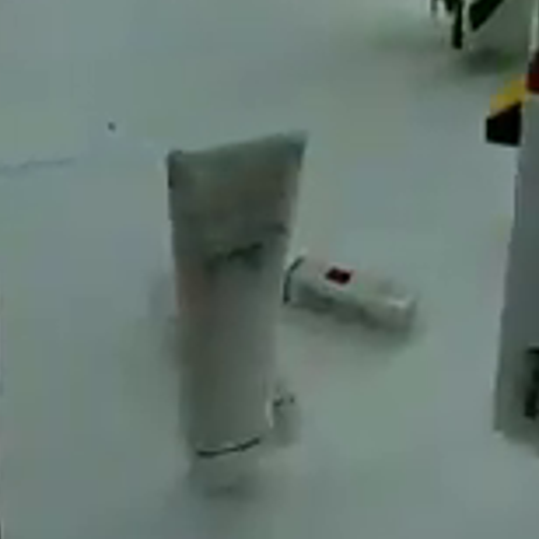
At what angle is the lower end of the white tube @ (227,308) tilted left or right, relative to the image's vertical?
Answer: 1 degree left
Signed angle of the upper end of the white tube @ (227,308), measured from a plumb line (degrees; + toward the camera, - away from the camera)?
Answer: -1
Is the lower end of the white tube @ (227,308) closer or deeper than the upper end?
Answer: deeper
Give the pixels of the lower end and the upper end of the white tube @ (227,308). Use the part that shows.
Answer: (229,486) and (233,128)
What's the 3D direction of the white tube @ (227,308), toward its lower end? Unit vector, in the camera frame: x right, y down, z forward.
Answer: x=-0.06, y=0.83, z=0.55
